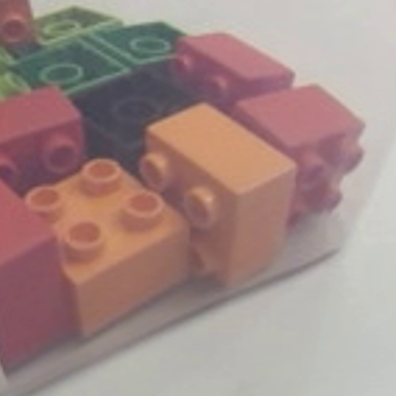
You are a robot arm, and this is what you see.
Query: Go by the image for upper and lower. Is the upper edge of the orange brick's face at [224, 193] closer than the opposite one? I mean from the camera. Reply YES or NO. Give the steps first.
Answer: Normal (right, down, forward): x=0.56, y=0.57, z=-0.60
Result: YES
